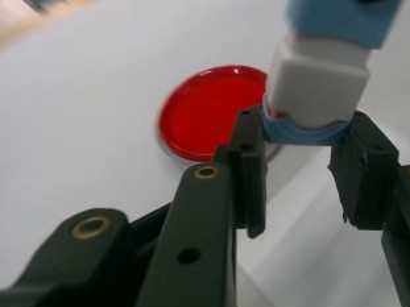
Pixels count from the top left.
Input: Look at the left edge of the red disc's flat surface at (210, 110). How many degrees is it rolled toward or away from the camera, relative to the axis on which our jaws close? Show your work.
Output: Normal (right, down, forward): x=-0.32, y=-0.57, z=-0.76
Line between the fingertips: x=0.97, y=0.00, z=-0.25
Result: away by 7°
